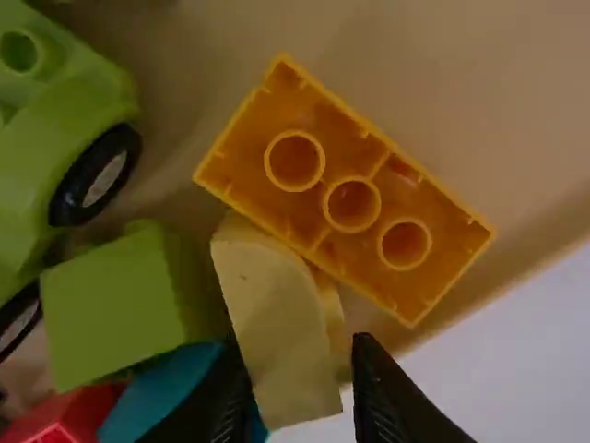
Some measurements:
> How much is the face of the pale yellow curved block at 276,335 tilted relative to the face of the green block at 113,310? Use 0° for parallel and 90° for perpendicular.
23°.
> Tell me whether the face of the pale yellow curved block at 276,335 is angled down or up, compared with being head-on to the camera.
Down.
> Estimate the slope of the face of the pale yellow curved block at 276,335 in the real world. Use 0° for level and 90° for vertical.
5°.
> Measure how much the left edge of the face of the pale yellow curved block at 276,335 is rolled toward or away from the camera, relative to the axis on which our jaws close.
Toward by 1°.
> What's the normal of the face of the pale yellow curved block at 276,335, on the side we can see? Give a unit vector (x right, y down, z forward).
[0.00, 0.20, -0.98]
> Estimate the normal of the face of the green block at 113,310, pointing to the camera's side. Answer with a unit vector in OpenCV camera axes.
[-0.10, -0.19, -0.98]
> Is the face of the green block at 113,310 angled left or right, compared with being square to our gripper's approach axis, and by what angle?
Left by 5°.
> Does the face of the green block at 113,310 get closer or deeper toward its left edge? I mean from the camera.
Deeper.
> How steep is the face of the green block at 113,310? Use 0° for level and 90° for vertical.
29°.
